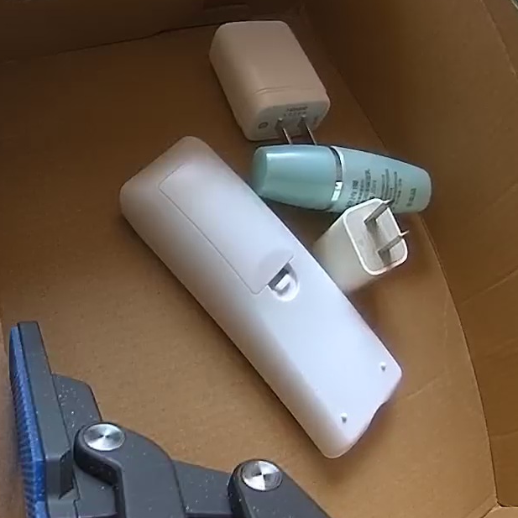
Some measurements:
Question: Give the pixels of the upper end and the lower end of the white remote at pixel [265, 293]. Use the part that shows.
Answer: [145, 163] and [371, 429]

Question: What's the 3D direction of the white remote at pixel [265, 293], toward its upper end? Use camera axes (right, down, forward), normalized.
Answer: (-0.68, -0.73, -0.05)

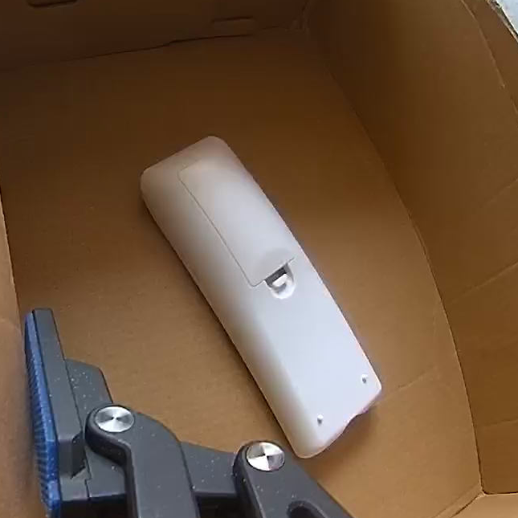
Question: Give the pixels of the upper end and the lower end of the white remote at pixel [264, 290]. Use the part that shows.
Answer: [170, 151] and [343, 436]

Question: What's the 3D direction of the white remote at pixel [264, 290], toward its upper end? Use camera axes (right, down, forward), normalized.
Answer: (-0.56, -0.83, 0.02)

